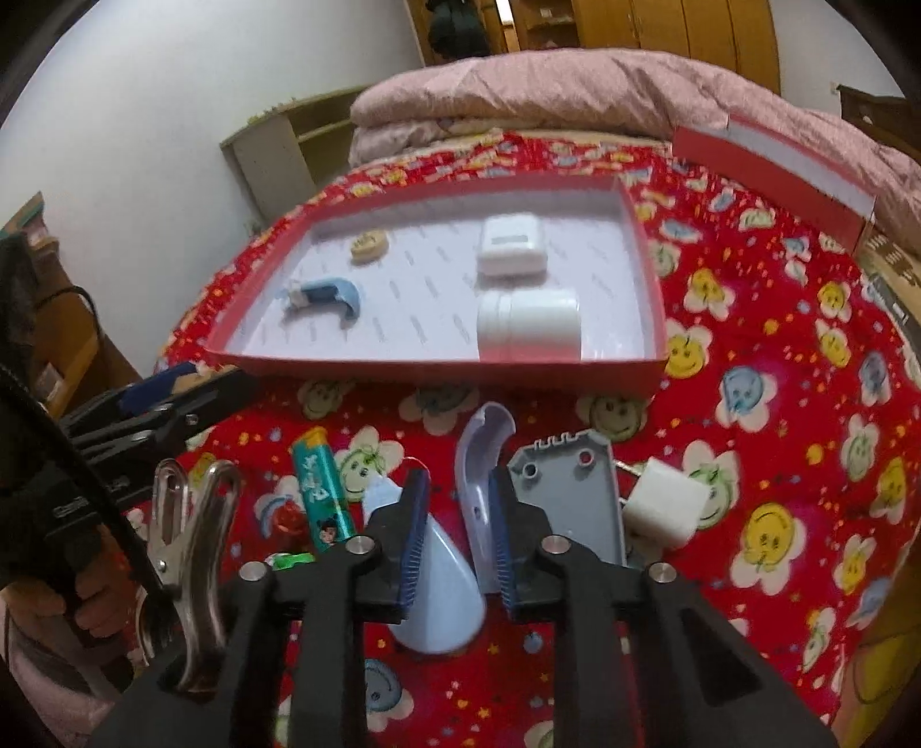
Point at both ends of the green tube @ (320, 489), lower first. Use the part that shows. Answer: (337, 548) and (307, 428)
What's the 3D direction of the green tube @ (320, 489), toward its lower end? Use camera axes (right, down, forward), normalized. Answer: x=0.42, y=0.64, z=-0.65
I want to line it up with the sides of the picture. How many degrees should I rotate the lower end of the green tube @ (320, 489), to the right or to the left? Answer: Turn it 14 degrees to the left.
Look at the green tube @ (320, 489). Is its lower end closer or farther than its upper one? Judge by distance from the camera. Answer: Closer.
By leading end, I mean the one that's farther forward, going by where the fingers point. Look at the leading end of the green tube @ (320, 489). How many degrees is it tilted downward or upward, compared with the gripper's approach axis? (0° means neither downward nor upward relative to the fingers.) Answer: 32 degrees upward.
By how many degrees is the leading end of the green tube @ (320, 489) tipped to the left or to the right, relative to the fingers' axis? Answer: 29 degrees to the left.
